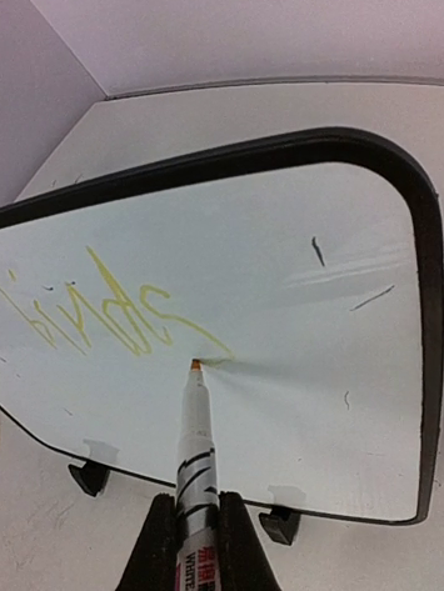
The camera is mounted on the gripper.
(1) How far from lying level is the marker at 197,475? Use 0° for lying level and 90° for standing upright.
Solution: 28°
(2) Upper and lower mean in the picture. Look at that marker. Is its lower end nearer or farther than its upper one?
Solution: nearer
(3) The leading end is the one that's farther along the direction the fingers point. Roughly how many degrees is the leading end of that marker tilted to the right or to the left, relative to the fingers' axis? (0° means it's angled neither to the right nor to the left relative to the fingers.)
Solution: 0°
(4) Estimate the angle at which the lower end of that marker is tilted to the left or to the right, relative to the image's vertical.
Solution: 0°
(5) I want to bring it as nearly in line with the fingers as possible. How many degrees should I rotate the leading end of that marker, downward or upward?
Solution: turn it upward by 4°
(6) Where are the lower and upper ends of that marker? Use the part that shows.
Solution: 198,590 and 197,360
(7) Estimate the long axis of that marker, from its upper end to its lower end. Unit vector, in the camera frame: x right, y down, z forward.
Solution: x=0.06, y=0.39, z=-0.92
